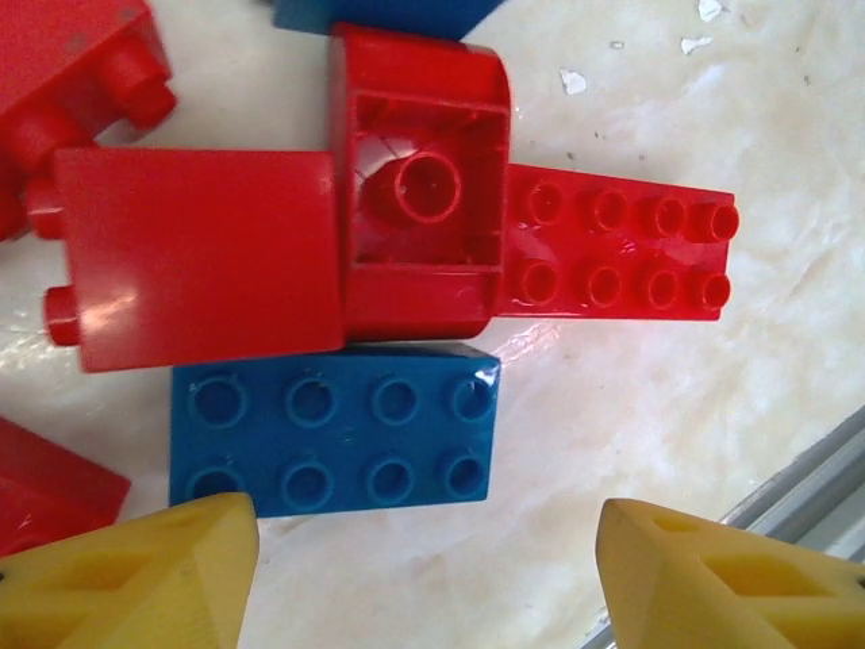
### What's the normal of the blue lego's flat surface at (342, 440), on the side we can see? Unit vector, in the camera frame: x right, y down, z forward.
[0.37, 0.11, -0.92]

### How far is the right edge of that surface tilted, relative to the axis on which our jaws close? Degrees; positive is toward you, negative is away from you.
-21

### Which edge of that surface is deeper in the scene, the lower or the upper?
lower

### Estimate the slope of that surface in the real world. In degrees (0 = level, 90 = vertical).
2 deg

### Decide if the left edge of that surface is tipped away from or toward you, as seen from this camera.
toward

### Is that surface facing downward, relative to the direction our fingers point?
no

